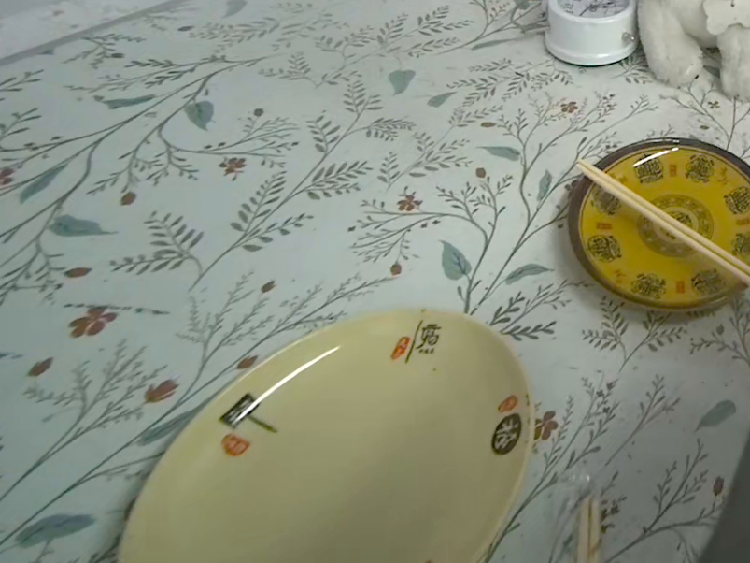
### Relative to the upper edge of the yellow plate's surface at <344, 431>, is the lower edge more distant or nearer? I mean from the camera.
Nearer

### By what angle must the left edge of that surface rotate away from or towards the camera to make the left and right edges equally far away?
Turn it towards the camera by 8 degrees

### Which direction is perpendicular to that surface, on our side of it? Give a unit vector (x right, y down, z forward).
(-0.09, -0.58, -0.81)

